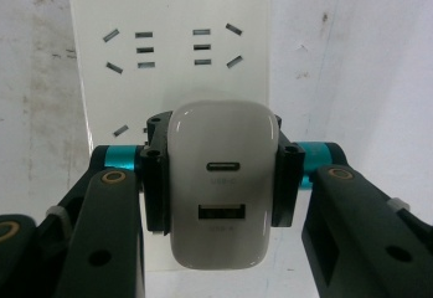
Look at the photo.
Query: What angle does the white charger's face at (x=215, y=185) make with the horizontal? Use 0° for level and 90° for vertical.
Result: 2°
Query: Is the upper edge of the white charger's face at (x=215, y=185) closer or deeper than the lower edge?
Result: closer
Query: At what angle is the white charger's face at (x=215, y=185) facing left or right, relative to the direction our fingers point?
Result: 1° left
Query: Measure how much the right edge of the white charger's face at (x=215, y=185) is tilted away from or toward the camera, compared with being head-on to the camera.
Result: 5° away from the camera
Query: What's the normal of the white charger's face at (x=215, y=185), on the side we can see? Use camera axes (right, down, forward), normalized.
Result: [0.08, 0.22, -0.97]
